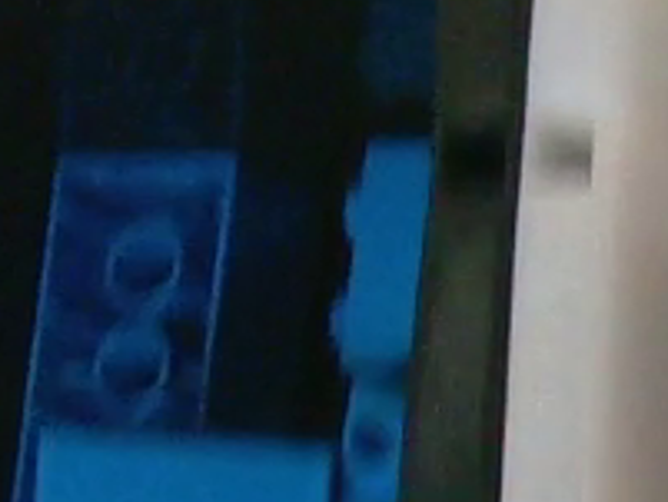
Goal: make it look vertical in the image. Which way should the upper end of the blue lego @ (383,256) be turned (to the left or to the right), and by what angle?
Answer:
Turn it 7 degrees left
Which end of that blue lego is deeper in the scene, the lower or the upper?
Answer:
Upper
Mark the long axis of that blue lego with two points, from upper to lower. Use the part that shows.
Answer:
(399,134) and (367,376)
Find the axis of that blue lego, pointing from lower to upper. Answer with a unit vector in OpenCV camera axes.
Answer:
(0.15, -0.96, 0.24)
